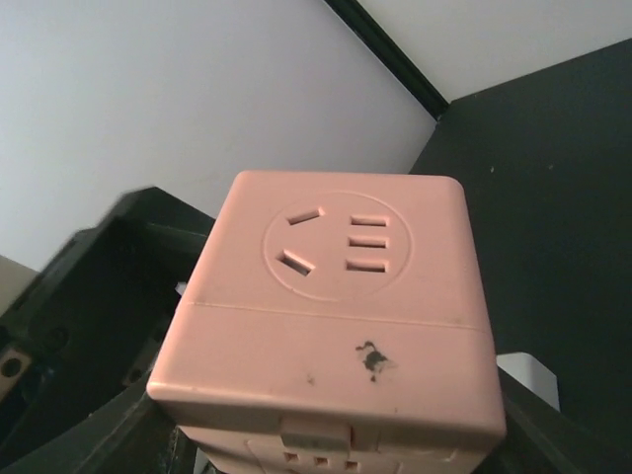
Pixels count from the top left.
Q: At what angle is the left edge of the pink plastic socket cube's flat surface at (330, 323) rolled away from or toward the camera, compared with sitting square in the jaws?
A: 2° away from the camera
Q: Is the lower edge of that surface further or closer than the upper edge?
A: Closer
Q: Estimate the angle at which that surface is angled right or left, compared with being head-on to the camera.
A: 1° left
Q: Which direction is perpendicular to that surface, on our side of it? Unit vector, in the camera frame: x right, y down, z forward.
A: (-0.04, -0.64, -0.76)
